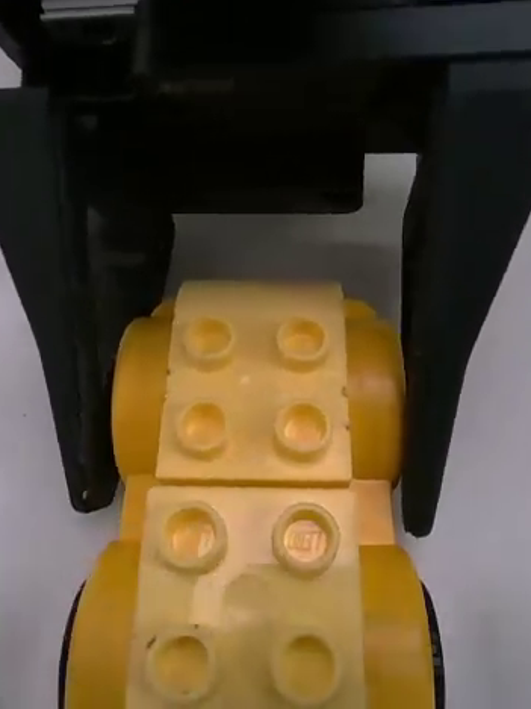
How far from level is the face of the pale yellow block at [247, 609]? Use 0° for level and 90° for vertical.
3°.

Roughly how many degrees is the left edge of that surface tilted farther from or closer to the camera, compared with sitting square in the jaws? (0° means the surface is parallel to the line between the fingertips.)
Farther from the camera by 1°.

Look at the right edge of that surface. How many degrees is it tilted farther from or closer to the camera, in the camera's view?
Closer to the camera by 4°.

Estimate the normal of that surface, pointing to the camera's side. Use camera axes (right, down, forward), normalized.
(-0.04, -0.45, -0.89)

